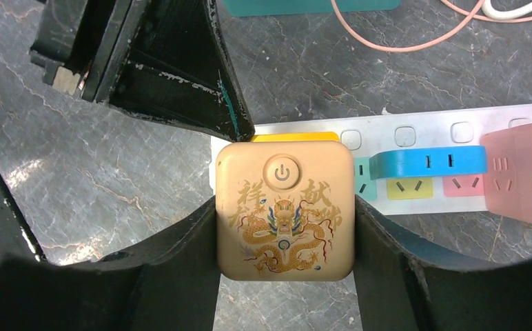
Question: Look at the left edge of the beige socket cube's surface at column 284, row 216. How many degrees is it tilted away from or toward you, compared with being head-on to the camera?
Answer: away from me by 3 degrees

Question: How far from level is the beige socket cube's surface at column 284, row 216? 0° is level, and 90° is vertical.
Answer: 5 degrees

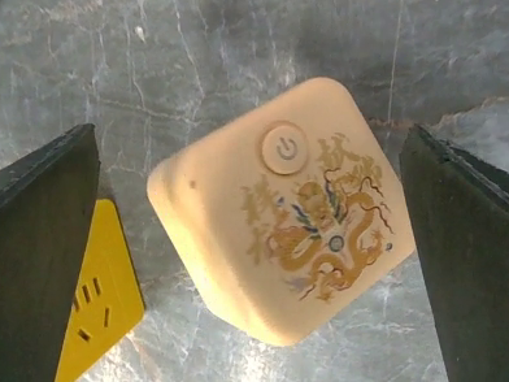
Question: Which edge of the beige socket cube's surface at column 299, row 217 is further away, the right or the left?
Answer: the right edge

